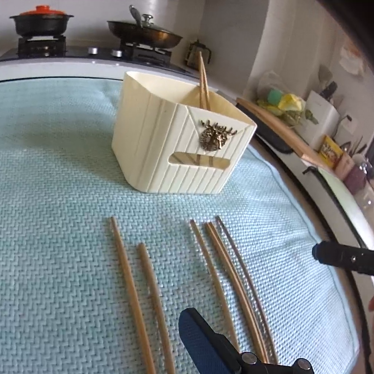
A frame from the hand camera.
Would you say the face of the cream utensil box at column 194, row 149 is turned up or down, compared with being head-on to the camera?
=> Down.
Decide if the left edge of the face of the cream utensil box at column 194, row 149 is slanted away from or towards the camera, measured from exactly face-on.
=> Towards the camera.
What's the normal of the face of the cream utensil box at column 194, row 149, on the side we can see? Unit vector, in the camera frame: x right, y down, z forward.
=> [0.40, 0.69, -0.61]
